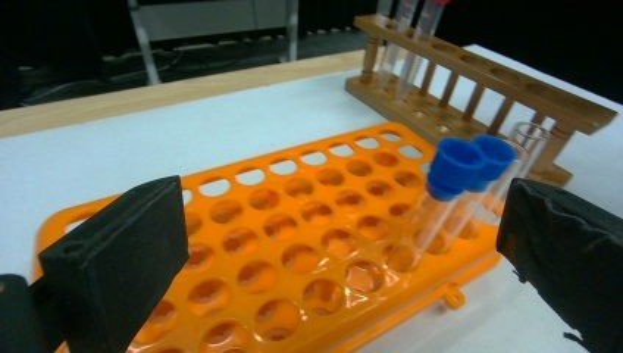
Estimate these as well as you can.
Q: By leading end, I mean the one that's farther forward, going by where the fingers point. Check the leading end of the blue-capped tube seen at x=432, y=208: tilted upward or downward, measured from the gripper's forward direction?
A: Down
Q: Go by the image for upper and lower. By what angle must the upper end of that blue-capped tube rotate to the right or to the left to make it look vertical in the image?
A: Turn it 28° left
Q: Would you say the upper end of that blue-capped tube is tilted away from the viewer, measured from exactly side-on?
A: Nope
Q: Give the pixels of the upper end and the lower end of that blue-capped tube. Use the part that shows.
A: x=468, y=142 and x=398, y=272
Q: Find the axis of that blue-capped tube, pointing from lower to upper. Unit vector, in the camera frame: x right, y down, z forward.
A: x=0.04, y=-0.67, z=-0.74
